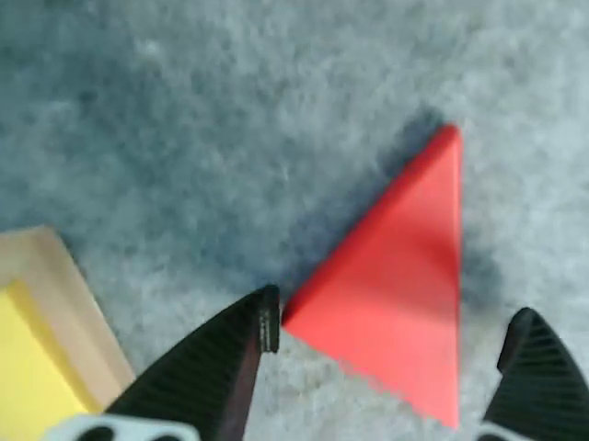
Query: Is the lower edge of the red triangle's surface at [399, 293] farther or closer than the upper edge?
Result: farther
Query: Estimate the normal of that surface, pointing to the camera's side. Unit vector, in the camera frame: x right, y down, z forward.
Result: x=-0.09, y=0.44, z=-0.89
